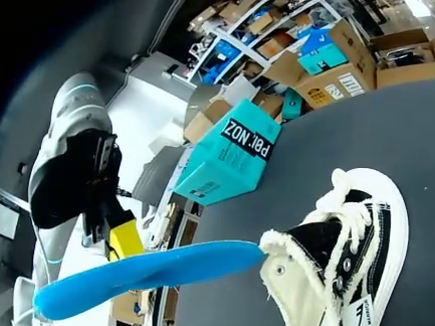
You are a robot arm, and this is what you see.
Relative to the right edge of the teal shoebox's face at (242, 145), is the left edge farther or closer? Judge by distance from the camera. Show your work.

Normal (right, down, forward): x=0.42, y=-0.27, z=-0.87
Result: closer

